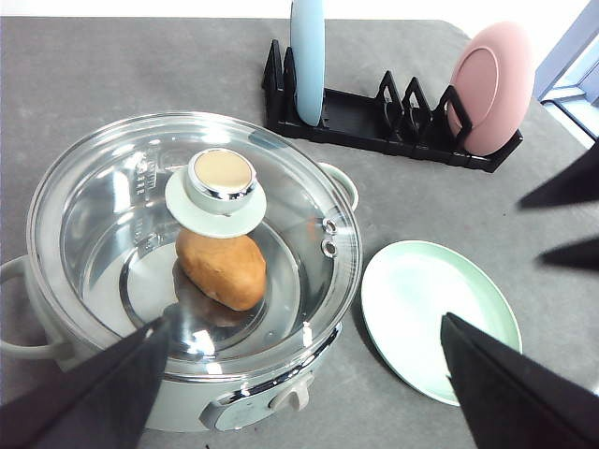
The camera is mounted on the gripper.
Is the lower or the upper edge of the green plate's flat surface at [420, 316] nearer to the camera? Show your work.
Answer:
Normal (right, down, forward): x=0.28, y=-0.61, z=-0.74
Result: Lower.
